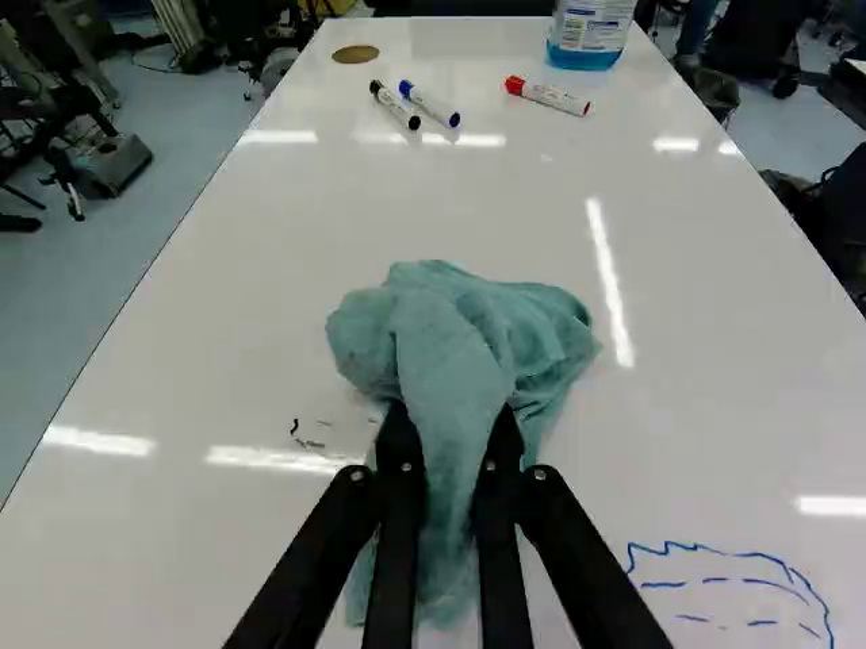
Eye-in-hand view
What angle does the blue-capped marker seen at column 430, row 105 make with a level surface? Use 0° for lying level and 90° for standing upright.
0 degrees
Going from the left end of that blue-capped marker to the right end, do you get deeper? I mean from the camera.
no
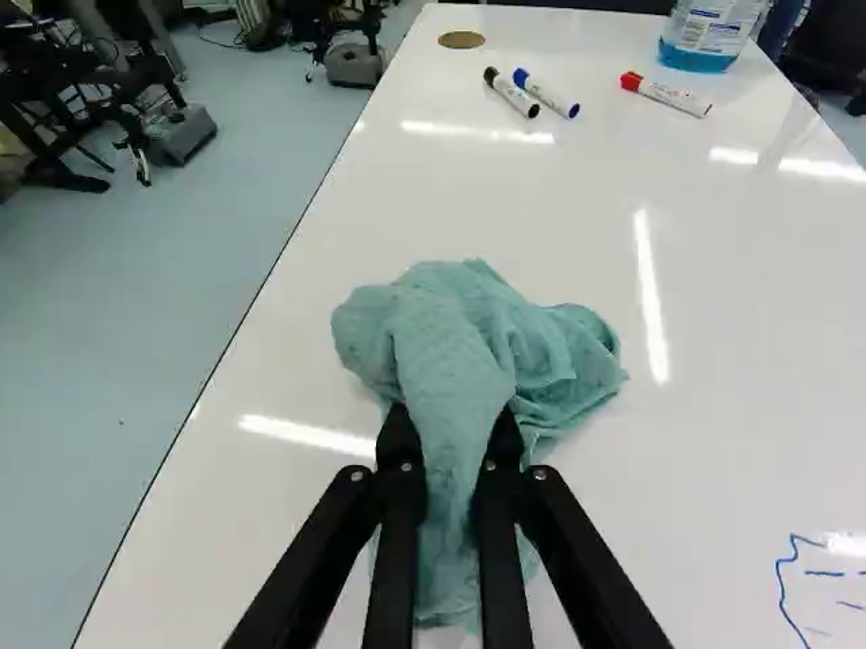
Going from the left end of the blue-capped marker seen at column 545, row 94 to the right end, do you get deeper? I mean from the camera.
no
